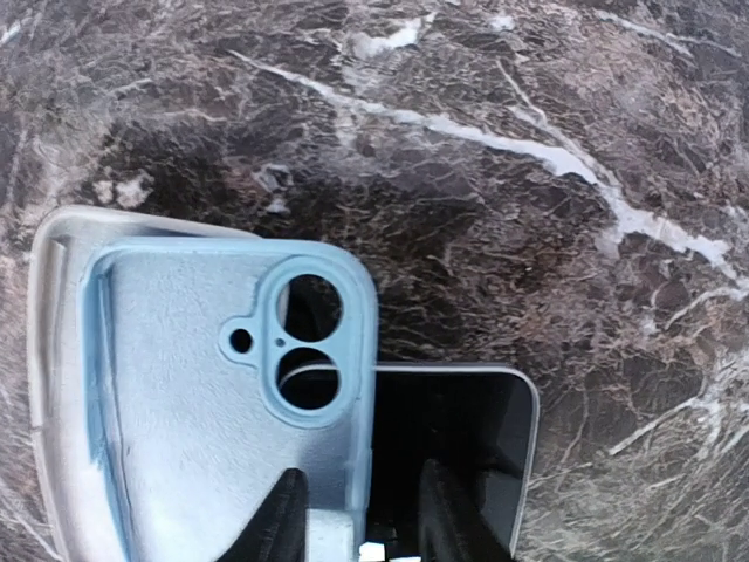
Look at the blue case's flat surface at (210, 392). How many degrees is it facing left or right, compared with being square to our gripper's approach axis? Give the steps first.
Normal (right, down, forward): [0.05, 0.02, -1.00]
Fingers: [-0.02, -0.43, 0.90]
Result: 2 degrees right
